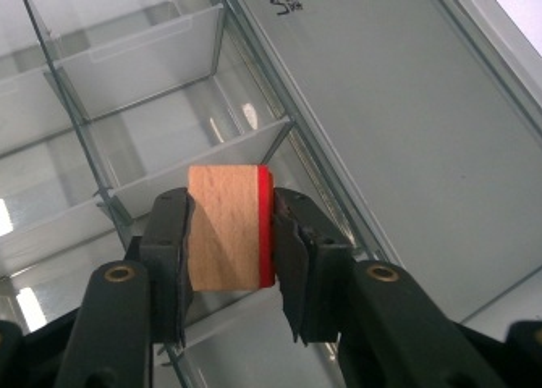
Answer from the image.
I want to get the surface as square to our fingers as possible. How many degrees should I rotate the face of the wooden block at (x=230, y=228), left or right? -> Turn it 1 degree right
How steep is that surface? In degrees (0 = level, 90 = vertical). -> 17 degrees
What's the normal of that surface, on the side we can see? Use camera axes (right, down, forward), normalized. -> x=0.18, y=0.03, z=-0.98
